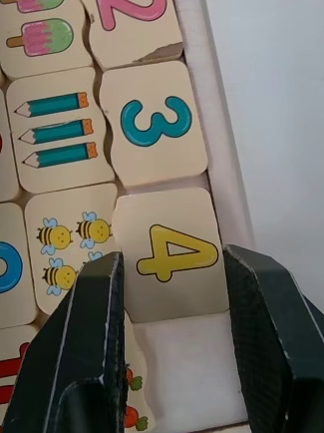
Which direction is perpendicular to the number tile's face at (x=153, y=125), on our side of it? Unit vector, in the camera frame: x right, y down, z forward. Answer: x=0.10, y=-0.10, z=-0.99
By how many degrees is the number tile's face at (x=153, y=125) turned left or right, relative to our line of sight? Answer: 4 degrees right
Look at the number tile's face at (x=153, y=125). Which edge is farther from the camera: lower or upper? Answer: upper
